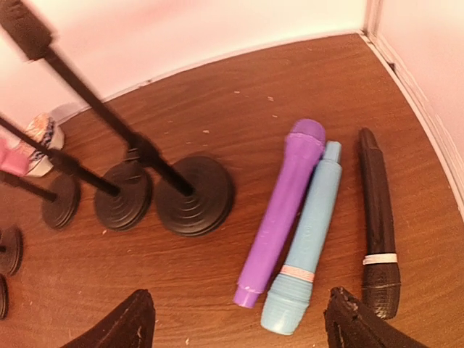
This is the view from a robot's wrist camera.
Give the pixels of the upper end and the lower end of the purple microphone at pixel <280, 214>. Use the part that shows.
<313, 120> and <241, 306>
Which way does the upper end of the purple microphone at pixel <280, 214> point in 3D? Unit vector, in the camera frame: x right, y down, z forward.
(0.39, -0.89, 0.23)
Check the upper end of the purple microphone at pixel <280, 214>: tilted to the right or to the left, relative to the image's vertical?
to the right
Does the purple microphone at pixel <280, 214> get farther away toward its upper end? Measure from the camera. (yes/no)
yes
